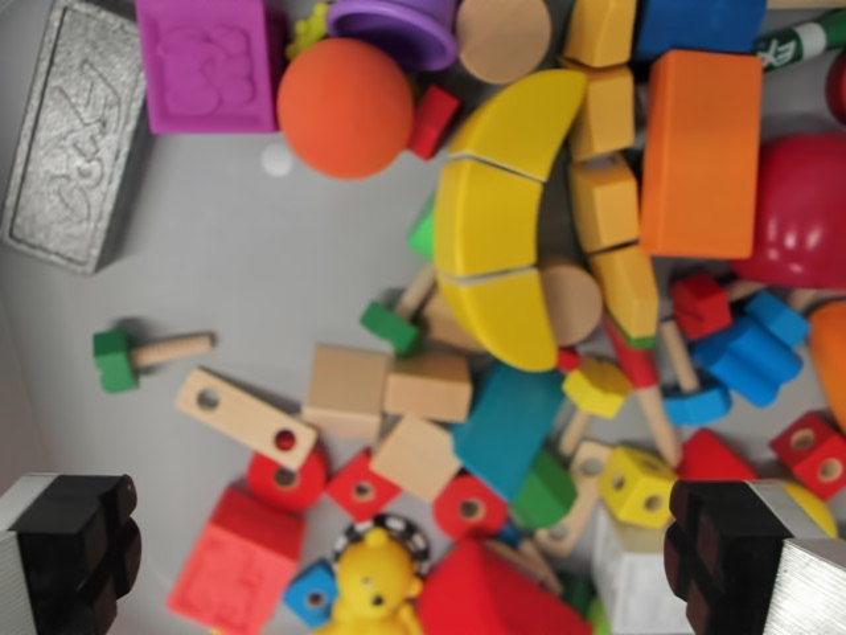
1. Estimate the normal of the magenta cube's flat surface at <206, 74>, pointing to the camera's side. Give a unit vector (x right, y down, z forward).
(0.04, 0.28, -0.96)
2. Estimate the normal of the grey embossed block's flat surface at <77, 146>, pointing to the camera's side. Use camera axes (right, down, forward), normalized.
(-0.02, 0.33, -0.94)
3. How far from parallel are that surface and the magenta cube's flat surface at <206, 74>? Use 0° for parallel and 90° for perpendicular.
4°
